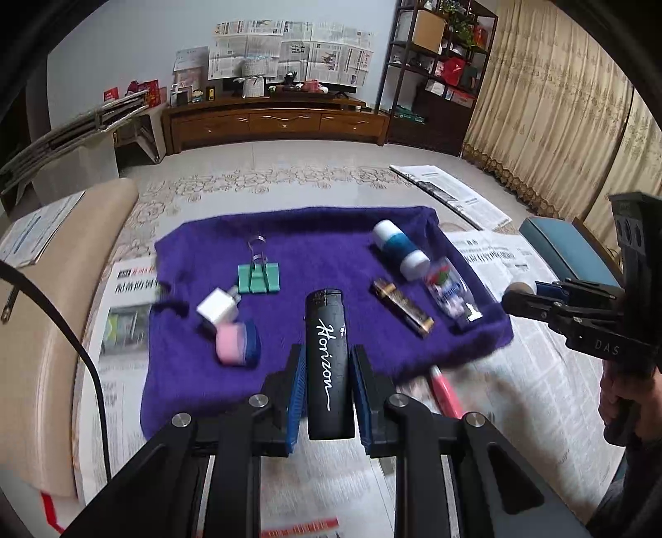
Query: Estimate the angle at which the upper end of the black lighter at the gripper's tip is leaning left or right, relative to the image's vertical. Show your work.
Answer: Ends: upper (323, 289); lower (331, 440)
Result: 3° left.
